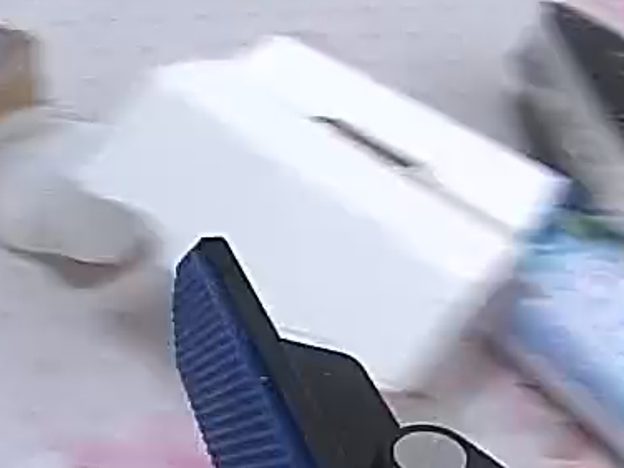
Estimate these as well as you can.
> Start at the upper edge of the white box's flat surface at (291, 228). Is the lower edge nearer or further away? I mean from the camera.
Nearer
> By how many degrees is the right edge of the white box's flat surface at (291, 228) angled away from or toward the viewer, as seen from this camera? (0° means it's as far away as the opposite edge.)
Toward by 5°
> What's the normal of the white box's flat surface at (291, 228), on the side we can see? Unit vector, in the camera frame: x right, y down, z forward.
[-0.07, -0.22, -0.97]
